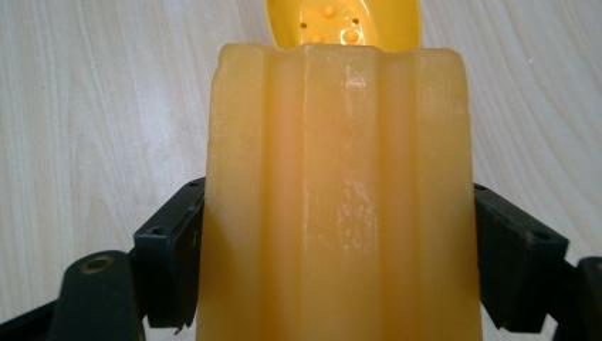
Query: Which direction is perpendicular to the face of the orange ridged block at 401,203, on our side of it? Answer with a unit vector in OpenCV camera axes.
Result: [-0.01, -0.12, -0.99]
